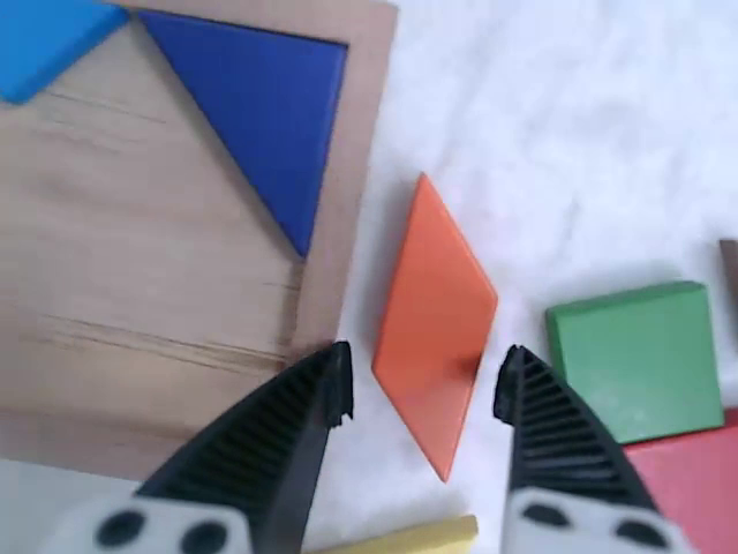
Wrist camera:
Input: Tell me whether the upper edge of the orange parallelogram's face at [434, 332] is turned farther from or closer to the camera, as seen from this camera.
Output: closer to the camera
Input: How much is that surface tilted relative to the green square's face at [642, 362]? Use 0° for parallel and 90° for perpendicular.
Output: 4 degrees
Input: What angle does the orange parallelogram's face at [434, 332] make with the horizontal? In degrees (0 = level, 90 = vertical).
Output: 1 degree
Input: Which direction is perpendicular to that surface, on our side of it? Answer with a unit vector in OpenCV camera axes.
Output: [-0.02, 0.15, -0.99]
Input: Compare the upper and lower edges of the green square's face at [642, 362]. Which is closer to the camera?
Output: the upper edge
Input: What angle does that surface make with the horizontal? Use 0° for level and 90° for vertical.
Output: 4 degrees
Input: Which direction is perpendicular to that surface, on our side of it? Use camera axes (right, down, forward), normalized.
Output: [-0.09, 0.16, -0.98]
